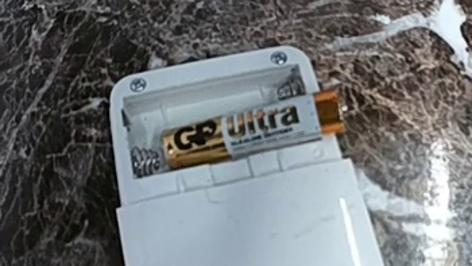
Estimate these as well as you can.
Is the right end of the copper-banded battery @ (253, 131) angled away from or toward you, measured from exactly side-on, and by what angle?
6° away
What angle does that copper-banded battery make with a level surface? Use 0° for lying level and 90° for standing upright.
2°
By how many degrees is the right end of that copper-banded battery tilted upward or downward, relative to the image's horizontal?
14° up
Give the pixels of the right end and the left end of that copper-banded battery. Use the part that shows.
(342, 109) and (164, 154)
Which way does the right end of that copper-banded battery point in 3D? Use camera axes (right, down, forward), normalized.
(0.97, -0.24, 0.06)
